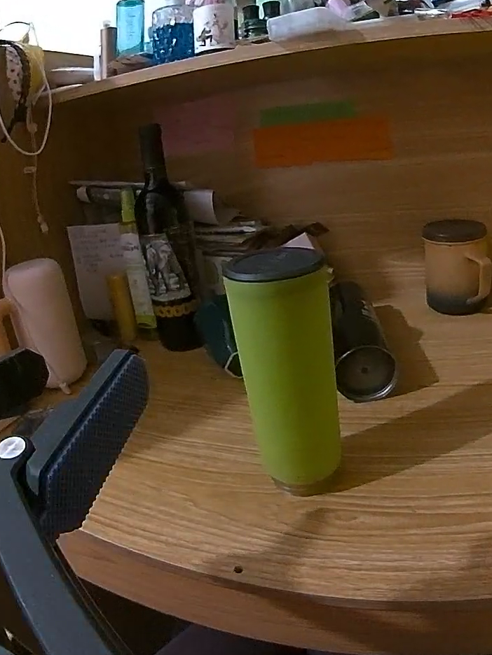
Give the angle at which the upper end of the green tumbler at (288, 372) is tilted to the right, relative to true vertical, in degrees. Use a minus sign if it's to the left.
0
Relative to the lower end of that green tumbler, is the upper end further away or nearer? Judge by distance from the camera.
Nearer.
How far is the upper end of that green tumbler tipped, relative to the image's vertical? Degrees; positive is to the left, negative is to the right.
9
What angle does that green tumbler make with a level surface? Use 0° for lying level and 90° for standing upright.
89 deg.
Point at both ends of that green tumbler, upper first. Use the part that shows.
(270, 249) and (309, 494)
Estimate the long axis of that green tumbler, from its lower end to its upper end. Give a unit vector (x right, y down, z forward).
(-0.15, -0.89, -0.42)
